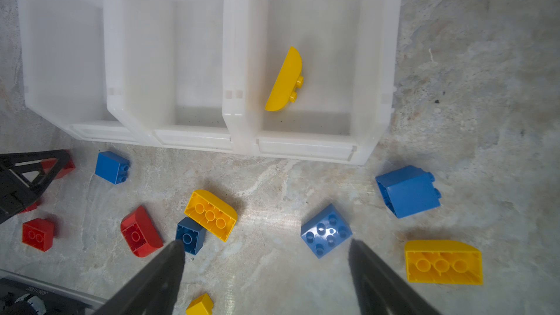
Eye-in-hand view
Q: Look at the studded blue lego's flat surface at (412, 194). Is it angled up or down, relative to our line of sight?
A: Down
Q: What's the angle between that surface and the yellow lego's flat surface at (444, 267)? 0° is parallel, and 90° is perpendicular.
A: 6°
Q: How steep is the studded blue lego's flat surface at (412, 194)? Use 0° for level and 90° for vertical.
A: 1°
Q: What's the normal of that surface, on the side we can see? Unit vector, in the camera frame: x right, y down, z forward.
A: x=-0.15, y=0.18, z=-0.97
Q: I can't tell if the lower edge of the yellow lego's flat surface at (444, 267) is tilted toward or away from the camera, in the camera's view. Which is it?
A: Away from the camera
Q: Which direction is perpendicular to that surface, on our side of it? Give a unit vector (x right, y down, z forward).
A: x=-0.16, y=0.08, z=-0.98
